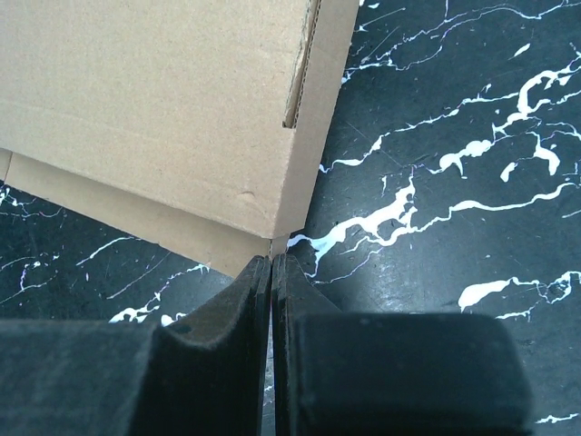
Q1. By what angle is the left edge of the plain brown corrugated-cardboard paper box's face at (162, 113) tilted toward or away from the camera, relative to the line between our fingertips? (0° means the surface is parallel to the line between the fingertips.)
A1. 20° away from the camera

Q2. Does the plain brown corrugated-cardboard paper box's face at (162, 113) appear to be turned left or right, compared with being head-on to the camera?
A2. Left

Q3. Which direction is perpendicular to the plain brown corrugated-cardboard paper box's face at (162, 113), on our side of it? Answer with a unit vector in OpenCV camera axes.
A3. [-0.31, 0.07, -0.95]

